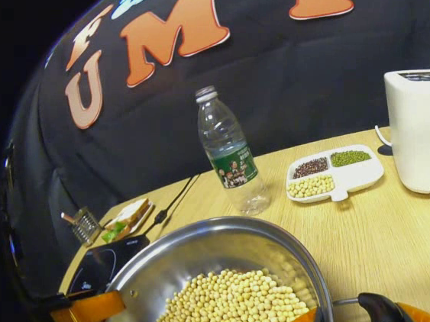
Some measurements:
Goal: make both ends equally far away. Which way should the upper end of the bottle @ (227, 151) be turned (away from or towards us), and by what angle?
Turn it away from us by 9 degrees
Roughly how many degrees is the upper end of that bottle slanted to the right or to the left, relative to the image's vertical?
Left by 21 degrees
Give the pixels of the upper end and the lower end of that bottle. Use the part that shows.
(205, 87) and (255, 214)
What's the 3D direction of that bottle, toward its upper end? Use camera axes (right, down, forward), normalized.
[-0.38, -0.91, -0.17]
